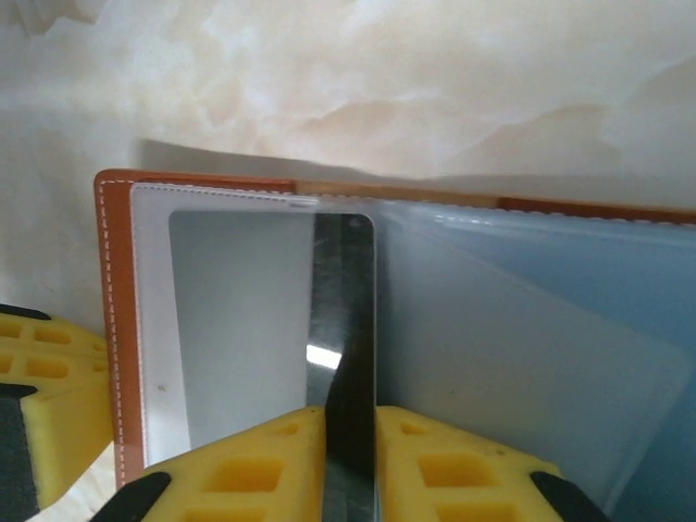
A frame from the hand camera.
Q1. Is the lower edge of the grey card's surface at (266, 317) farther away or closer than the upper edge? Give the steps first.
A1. Normal (right, down, forward): (-0.45, 0.16, -0.88)
Result: farther away

